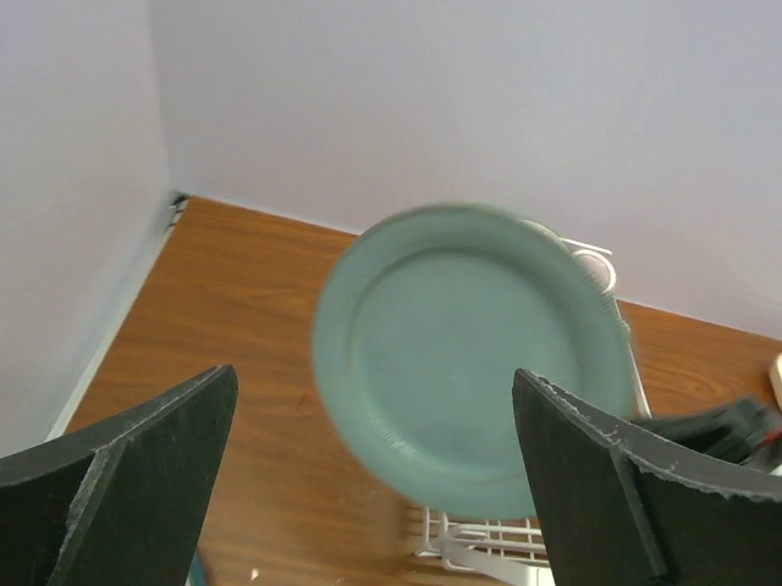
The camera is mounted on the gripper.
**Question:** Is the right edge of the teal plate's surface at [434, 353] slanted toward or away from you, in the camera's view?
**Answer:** toward me

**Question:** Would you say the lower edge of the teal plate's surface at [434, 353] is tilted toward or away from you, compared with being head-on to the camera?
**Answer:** away from me

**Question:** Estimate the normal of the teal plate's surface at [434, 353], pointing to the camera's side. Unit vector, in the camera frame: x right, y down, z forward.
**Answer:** x=-0.32, y=0.26, z=-0.91

